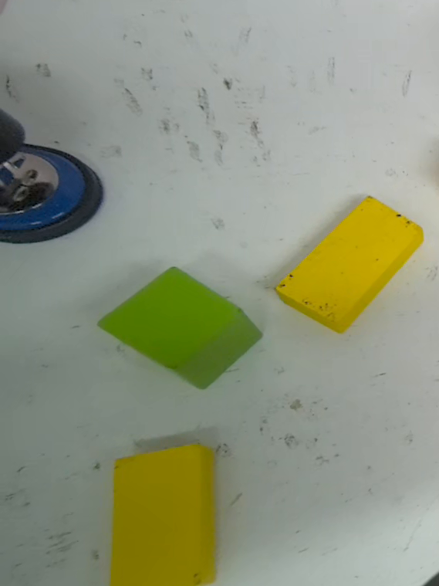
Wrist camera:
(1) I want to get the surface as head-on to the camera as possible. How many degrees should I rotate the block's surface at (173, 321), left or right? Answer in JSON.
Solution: {"turn": "right", "degrees": 20}
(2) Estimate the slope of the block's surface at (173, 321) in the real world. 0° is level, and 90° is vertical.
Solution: 2 degrees
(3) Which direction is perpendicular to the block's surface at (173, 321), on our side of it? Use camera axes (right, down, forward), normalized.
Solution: x=-0.27, y=-0.37, z=-0.89
